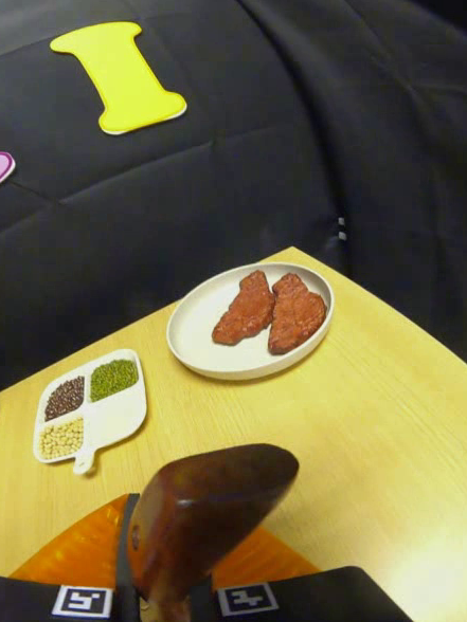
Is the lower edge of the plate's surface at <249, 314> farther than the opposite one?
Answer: No
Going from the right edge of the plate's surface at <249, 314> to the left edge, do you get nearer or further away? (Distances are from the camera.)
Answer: Further away
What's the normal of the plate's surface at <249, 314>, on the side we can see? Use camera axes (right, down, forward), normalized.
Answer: [-0.40, -0.71, -0.58]
